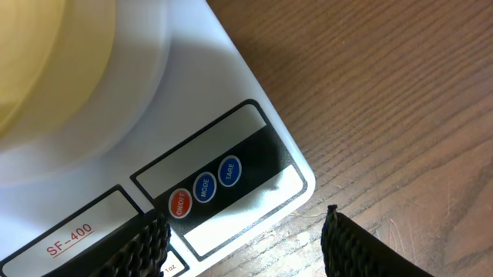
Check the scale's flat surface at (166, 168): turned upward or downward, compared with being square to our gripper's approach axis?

upward

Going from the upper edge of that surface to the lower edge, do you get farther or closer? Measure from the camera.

farther

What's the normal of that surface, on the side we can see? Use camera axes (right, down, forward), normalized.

[0.13, 0.14, -0.98]

